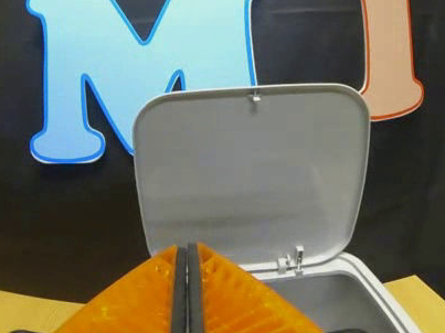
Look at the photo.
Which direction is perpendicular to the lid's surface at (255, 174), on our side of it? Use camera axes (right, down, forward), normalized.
(0.03, 0.41, -0.91)

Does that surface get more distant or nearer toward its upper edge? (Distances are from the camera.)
Nearer.

